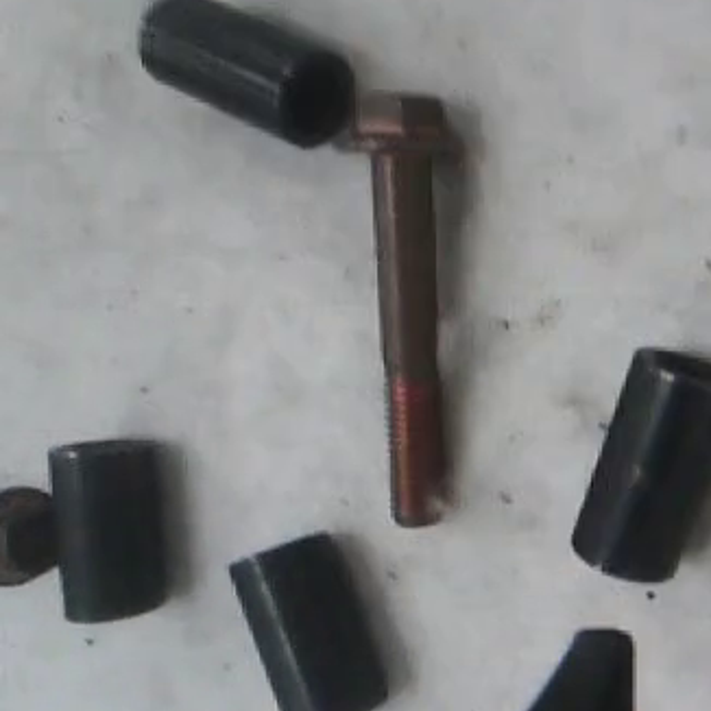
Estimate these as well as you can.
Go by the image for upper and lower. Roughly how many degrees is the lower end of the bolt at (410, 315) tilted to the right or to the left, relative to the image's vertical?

Right by 3°

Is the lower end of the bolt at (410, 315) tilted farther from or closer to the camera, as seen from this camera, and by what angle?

Farther by 7°

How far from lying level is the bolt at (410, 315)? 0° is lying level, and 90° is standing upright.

5°

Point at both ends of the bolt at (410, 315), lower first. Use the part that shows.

(419, 526) and (400, 95)

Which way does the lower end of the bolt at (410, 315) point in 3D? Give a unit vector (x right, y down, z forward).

(0.04, 0.99, 0.15)

